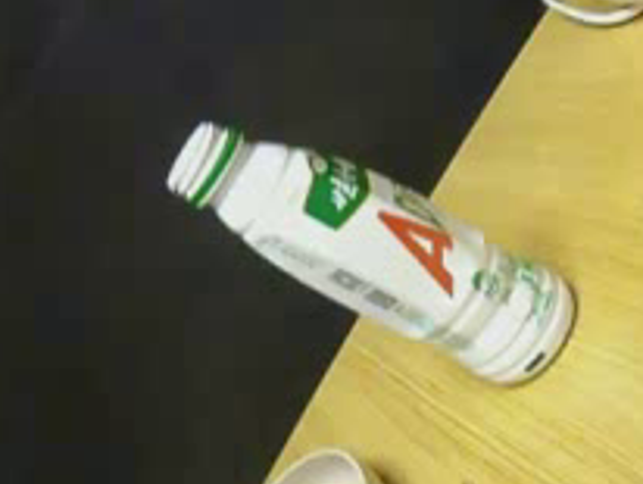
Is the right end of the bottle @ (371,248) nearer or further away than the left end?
further away
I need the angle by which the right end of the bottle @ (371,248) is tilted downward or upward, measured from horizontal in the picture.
downward by 28°
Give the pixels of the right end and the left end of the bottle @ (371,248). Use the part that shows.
(559,354) and (177,151)
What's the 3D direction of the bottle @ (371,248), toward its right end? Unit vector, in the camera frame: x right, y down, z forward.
x=0.85, y=0.51, z=0.16
